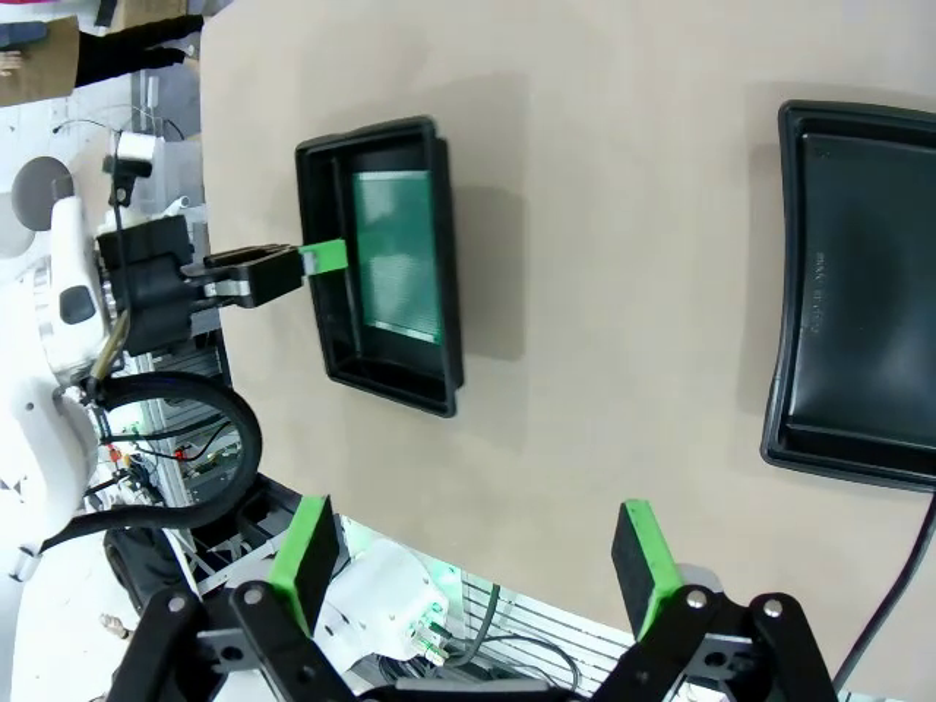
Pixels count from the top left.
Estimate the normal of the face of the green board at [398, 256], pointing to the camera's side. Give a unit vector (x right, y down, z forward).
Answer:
x=-0.62, y=0.32, z=-0.72
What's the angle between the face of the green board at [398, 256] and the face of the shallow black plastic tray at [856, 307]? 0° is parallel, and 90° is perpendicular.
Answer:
6 degrees
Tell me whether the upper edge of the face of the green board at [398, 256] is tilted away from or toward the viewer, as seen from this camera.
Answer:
toward the viewer
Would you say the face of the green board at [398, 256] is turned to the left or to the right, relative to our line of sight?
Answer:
to the left
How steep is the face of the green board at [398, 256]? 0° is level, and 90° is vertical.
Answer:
5 degrees
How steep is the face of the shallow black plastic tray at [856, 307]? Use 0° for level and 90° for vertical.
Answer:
1 degree
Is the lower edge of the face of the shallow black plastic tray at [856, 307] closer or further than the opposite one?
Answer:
further
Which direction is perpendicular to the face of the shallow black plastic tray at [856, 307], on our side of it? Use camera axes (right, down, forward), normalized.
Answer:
x=-0.56, y=0.26, z=-0.79
